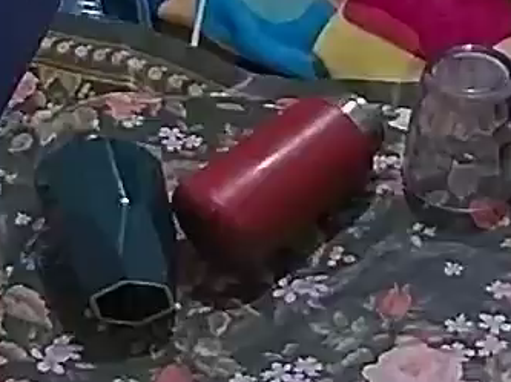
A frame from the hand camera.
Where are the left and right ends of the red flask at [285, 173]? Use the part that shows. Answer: [193, 241] and [375, 102]
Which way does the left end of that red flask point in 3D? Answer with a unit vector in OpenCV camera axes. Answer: [-0.70, 0.57, -0.42]
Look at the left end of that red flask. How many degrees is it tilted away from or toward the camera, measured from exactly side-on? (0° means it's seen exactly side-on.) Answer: 28° toward the camera
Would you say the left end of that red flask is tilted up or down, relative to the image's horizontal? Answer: Down
